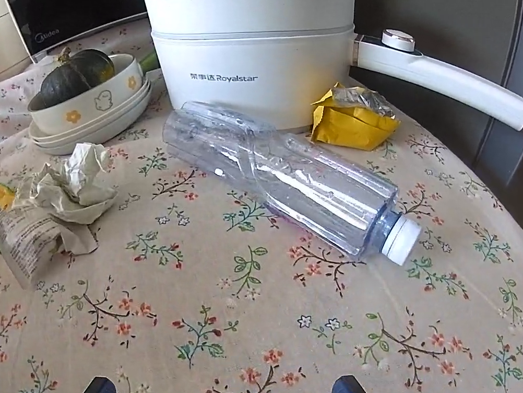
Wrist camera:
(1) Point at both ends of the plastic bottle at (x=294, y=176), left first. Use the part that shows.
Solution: (x=168, y=118) and (x=411, y=250)
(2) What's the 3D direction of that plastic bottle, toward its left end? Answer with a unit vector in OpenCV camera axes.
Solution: [-0.74, -0.44, 0.50]
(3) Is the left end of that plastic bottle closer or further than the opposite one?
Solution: Further
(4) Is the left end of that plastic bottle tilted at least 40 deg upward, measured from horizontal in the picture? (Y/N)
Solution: N
